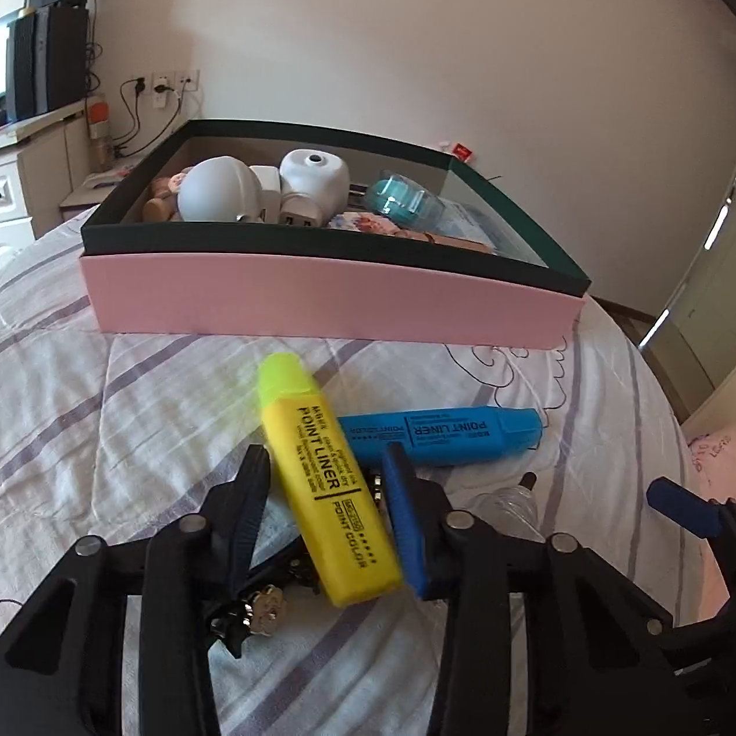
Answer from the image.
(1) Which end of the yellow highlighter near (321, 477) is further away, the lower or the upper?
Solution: upper
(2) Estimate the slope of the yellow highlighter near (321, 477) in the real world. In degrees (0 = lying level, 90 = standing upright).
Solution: 4°
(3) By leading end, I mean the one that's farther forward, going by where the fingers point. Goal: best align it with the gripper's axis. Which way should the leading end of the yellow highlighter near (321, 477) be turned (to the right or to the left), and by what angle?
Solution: turn it 23° right
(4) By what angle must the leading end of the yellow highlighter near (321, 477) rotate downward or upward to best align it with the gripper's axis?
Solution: turn it 31° down
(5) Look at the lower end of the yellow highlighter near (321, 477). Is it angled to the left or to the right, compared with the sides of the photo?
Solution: right
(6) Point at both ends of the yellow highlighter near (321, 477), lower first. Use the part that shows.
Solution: (372, 597) and (272, 354)
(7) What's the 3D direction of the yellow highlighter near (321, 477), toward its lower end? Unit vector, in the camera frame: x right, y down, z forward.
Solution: x=0.42, y=0.69, z=-0.58
